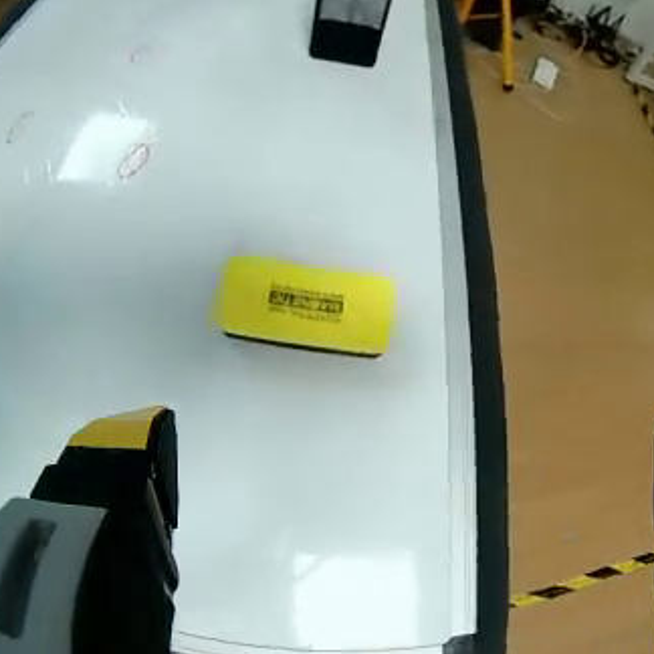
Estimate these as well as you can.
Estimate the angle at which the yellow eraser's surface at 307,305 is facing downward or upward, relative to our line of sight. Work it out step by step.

Normal (right, down, forward): [0.06, -0.26, -0.97]
Result: Upward by 18 deg.

